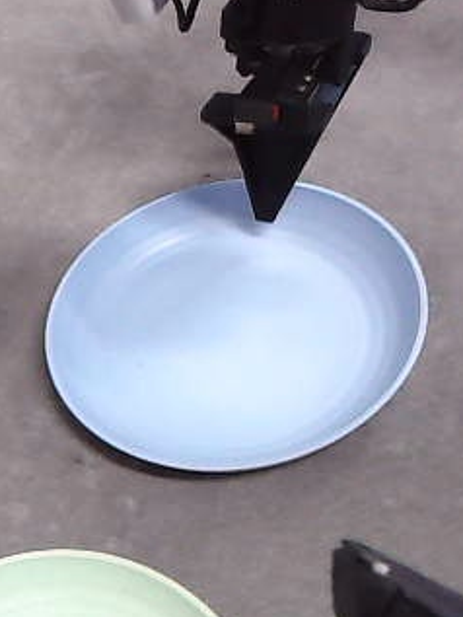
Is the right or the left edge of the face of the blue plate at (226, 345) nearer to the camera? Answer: right
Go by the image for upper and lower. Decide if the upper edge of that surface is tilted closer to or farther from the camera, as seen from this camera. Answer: farther
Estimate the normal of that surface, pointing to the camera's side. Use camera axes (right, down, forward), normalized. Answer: x=-0.12, y=-0.63, z=-0.77
